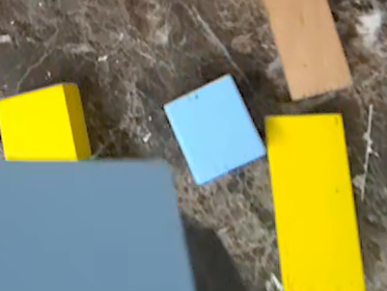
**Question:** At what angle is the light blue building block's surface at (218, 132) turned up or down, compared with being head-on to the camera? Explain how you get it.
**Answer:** Normal (right, down, forward): (-0.04, 0.09, -1.00)
Result: 4° down.

